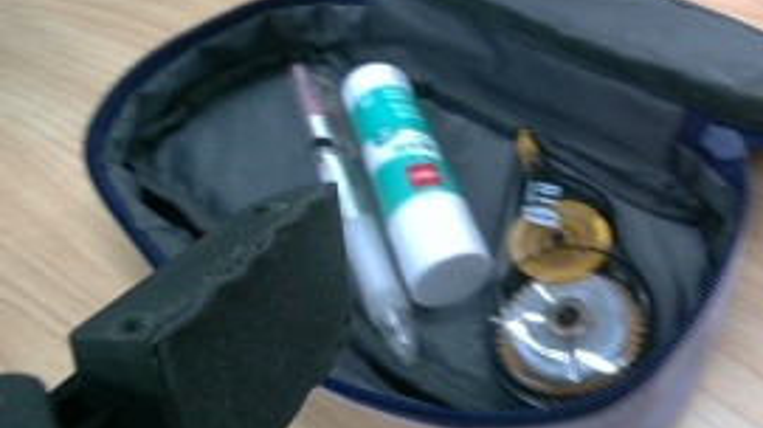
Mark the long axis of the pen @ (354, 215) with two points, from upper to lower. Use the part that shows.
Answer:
(300, 64) and (408, 363)
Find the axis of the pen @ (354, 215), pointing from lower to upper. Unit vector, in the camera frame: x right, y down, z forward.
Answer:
(-0.28, -0.71, 0.65)
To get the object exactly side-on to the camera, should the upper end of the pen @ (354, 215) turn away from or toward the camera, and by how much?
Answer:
Turn it toward the camera by 44°.
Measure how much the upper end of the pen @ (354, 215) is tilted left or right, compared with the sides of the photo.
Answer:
Left by 20°.
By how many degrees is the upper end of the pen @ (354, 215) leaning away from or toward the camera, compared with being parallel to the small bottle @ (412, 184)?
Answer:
Away by 2°.
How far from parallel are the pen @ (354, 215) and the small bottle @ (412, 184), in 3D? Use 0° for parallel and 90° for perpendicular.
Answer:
2°.
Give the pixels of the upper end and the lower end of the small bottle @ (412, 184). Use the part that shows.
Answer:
(364, 65) and (460, 300)
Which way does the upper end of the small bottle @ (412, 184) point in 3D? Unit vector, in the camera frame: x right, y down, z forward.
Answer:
(-0.26, -0.73, 0.63)
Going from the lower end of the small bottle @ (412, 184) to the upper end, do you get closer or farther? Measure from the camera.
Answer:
Farther.
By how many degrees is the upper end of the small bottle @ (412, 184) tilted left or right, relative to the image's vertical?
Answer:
Left by 22°.
